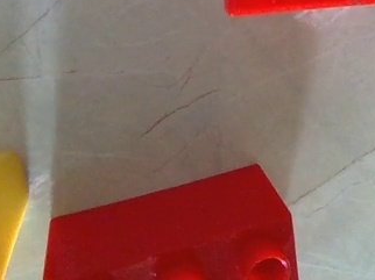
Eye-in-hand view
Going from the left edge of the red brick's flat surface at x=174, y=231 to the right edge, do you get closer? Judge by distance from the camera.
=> yes
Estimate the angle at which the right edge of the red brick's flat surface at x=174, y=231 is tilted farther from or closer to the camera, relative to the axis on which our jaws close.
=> closer by 7 degrees
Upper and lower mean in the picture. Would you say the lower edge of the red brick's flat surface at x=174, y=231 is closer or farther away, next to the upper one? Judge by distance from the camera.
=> closer
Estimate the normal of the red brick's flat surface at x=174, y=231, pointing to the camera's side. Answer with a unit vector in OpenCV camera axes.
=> x=-0.15, y=-0.85, z=-0.50
